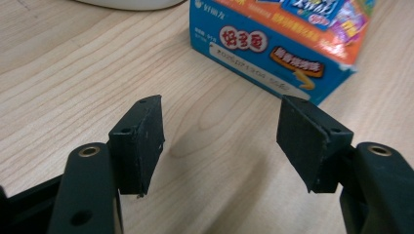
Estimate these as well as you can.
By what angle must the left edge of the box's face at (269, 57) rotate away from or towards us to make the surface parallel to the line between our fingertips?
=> turn it towards us by 35 deg
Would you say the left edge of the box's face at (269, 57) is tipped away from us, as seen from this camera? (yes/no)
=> yes
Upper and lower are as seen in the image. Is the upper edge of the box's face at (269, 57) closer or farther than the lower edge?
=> closer
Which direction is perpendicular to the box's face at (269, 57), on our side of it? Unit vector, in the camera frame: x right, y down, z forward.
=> (-0.58, 0.68, -0.45)
